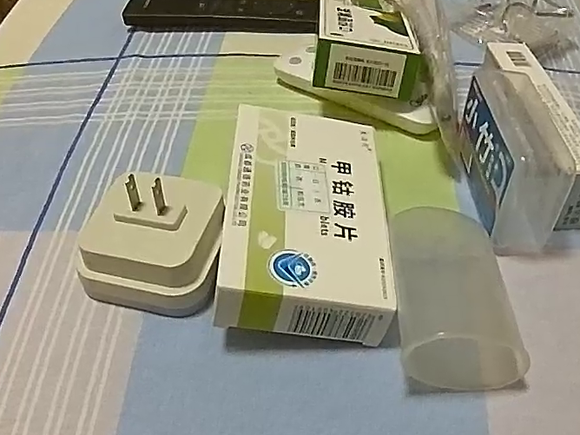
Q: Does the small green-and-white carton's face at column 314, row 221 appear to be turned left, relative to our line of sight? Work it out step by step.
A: Normal (right, down, forward): [0.18, -0.70, -0.70]
Result: Nope
